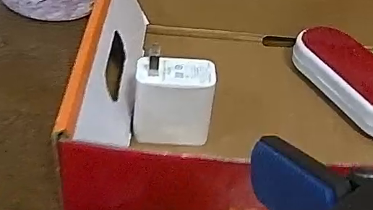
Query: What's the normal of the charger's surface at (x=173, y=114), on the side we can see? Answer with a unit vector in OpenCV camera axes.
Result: [0.03, 0.64, -0.77]
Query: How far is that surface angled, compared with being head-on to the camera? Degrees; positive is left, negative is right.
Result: -1
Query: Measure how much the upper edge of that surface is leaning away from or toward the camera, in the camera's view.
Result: Toward by 41 deg
